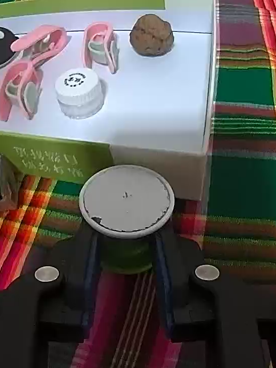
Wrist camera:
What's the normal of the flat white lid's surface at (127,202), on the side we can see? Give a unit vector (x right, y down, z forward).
x=-0.06, y=-0.57, z=-0.82
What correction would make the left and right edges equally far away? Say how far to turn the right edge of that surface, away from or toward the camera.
Turn it 6° away from the camera.
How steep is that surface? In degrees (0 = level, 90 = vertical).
3°.
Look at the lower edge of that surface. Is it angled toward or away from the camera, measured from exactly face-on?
Toward.
